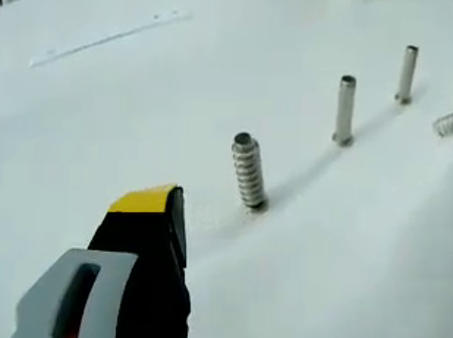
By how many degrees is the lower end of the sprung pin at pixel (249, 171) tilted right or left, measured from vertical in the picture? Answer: 8 degrees right.
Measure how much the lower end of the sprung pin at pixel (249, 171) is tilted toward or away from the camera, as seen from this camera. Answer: 48 degrees away.
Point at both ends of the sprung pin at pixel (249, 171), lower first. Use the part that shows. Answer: (255, 211) and (244, 132)
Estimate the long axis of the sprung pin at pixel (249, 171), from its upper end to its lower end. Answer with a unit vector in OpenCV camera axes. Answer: x=0.12, y=0.68, z=0.72
